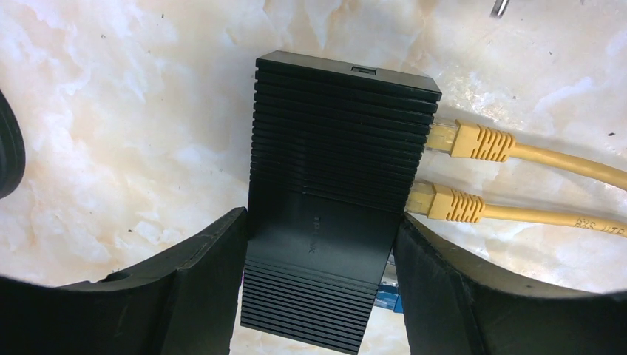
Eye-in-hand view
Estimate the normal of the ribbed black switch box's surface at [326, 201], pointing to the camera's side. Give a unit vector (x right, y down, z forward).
(-0.16, 0.43, -0.89)

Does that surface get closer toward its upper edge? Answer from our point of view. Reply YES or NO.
YES

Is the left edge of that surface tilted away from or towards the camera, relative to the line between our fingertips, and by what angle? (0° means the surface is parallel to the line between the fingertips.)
away from the camera by 8 degrees

